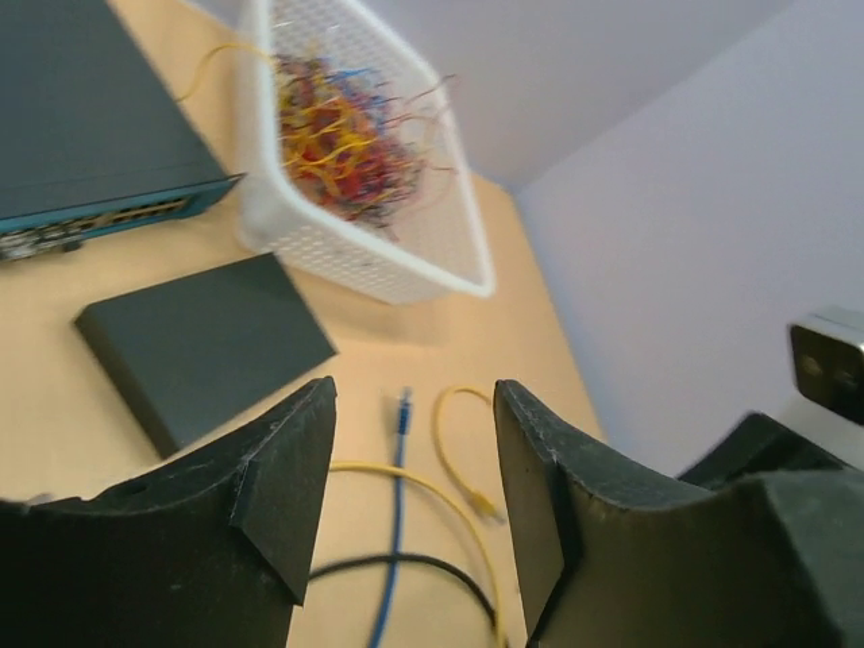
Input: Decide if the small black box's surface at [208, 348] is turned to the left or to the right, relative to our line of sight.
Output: right
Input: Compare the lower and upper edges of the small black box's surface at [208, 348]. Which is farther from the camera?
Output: upper
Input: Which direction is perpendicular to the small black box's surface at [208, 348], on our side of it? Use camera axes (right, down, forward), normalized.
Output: [0.73, -0.38, -0.57]
